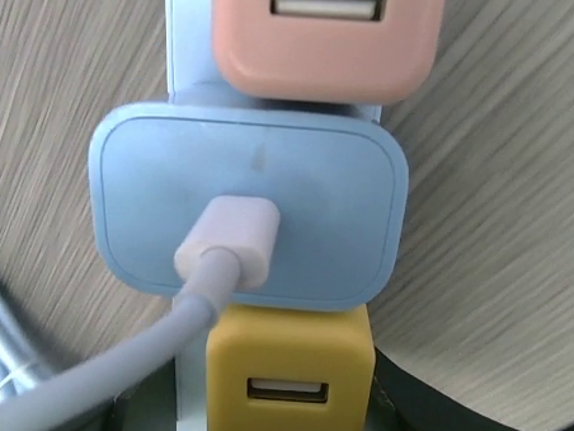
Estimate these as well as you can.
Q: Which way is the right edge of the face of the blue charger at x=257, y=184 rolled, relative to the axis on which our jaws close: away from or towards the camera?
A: towards
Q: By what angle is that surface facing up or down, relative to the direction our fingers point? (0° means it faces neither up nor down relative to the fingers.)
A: 27° up
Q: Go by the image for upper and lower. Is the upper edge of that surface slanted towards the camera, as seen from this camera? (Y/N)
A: Y
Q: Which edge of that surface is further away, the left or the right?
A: left
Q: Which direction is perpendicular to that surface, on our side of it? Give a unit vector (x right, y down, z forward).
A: (-0.11, 0.26, -0.96)
